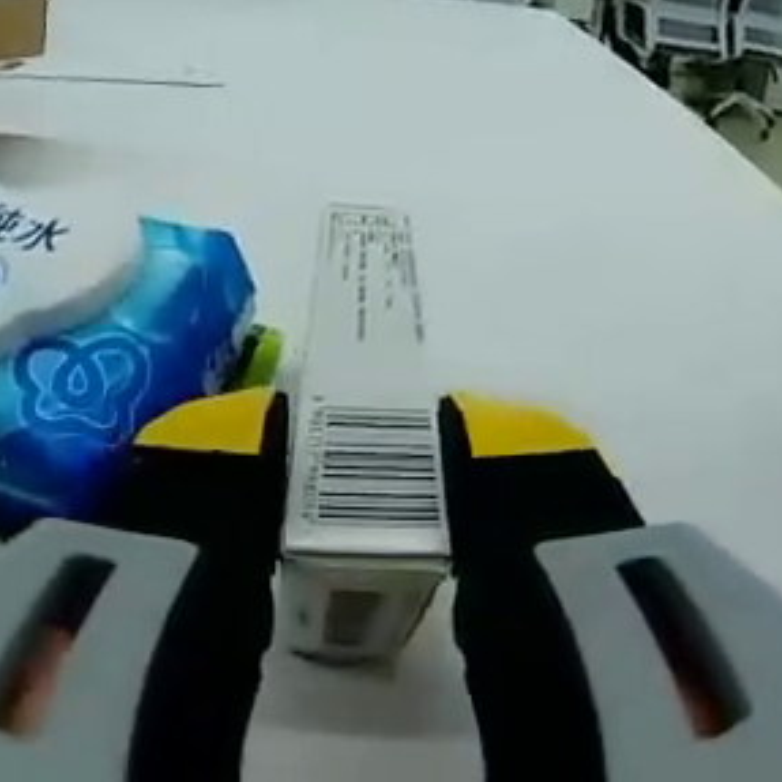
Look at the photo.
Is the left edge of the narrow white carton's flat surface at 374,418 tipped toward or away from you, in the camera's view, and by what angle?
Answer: 6 deg toward me.
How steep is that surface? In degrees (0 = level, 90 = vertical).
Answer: 2 deg.
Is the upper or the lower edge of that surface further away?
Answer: The upper edge.
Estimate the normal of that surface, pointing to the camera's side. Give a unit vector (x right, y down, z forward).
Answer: (0.09, -0.68, -0.73)
